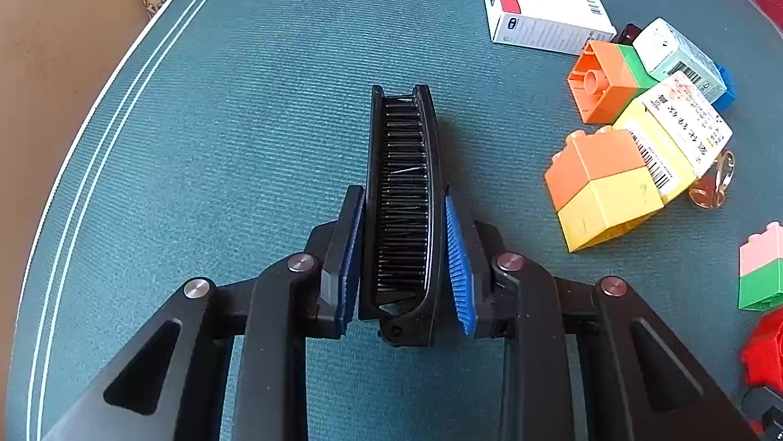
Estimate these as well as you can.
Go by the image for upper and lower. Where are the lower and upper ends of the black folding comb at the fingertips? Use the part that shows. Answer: (399, 346) and (403, 85)
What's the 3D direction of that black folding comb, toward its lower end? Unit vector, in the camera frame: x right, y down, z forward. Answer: (-0.03, 0.95, -0.30)
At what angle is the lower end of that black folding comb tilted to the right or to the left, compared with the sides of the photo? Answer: left by 1 degree
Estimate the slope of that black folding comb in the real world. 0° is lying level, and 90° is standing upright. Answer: 2 degrees
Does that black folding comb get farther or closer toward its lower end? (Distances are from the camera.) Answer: closer
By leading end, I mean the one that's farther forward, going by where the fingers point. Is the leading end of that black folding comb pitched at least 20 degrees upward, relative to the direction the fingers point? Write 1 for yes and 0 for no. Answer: 1
